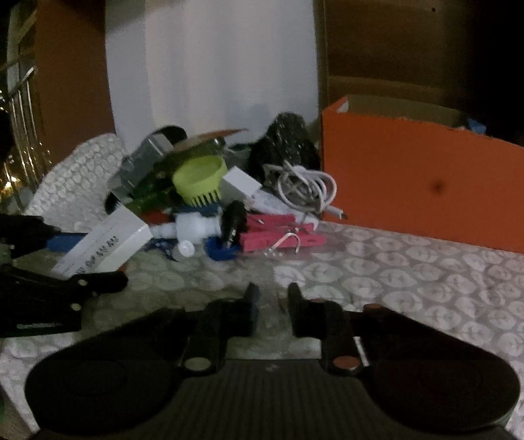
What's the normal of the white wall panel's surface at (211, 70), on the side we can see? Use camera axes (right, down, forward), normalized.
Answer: x=-0.30, y=0.50, z=-0.81
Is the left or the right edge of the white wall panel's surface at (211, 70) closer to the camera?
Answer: Right.
